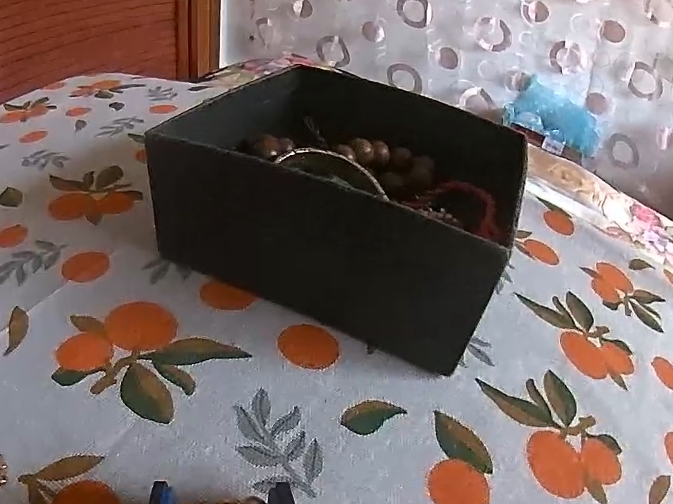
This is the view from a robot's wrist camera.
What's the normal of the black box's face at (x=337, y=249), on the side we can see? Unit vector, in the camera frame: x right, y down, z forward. [-0.38, 0.50, -0.78]
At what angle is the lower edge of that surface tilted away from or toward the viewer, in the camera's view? 32° away from the viewer
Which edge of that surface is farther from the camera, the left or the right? The left edge
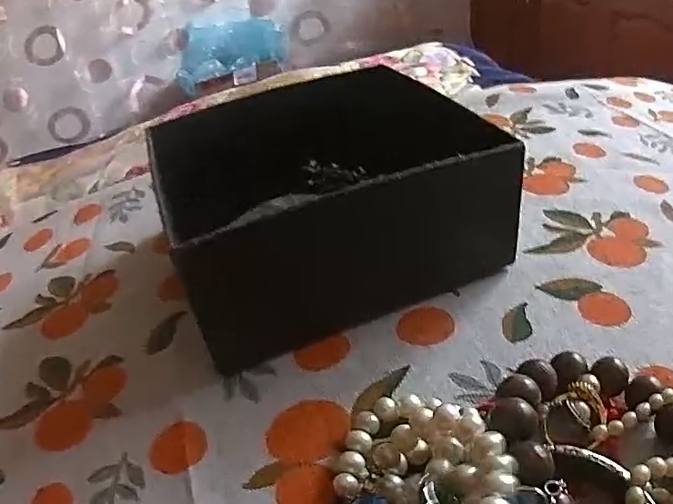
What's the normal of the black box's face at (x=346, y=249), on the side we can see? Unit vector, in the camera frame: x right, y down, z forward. [0.37, 0.50, -0.78]
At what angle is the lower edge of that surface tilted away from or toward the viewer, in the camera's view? 33° away from the viewer
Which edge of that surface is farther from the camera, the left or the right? The right edge
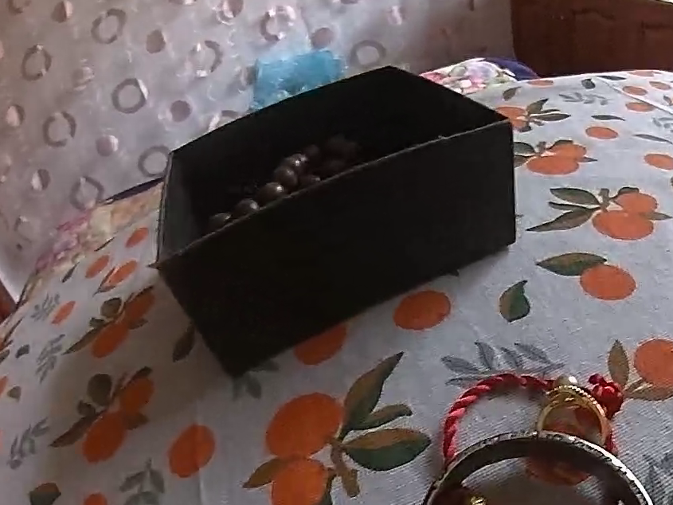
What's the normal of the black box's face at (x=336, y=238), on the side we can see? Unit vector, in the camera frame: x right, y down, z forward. [0.29, 0.47, -0.83]
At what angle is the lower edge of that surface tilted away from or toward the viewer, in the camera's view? 28° away from the viewer
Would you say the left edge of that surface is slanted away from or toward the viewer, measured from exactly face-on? Toward the viewer
